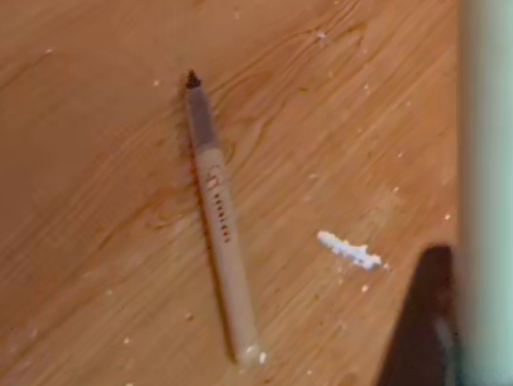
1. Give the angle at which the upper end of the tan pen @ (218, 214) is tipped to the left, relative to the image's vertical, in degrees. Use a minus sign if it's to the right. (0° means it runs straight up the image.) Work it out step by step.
Ends: upper (192, 73); lower (248, 368)
Result: 11
